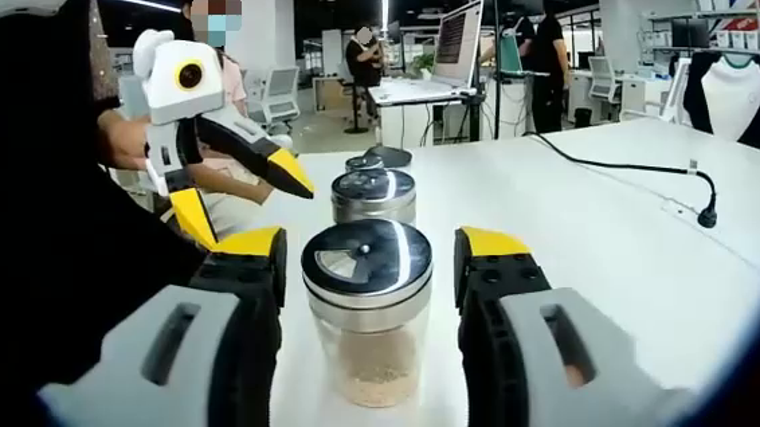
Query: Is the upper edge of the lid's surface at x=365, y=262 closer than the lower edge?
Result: No.
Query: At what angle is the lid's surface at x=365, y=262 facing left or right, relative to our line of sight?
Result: Left by 7 degrees.
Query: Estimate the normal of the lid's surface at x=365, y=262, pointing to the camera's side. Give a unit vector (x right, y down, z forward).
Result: x=-0.07, y=-0.79, z=-0.61
